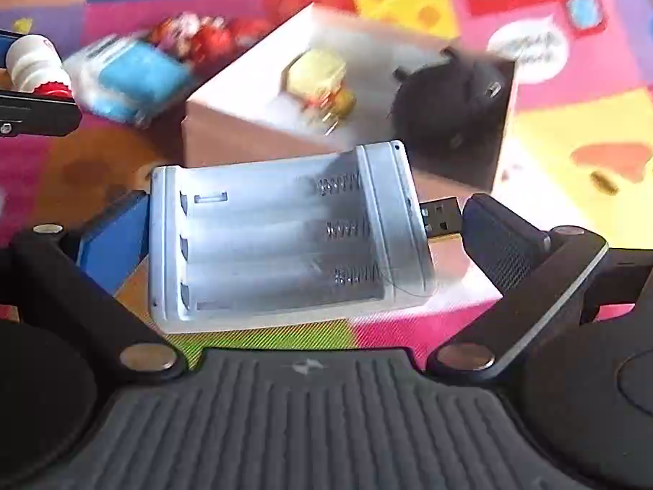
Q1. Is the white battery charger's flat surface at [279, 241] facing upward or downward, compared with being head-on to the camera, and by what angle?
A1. up by 13°

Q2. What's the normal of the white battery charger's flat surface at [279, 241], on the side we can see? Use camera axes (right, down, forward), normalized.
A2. [-0.02, -0.22, -0.97]

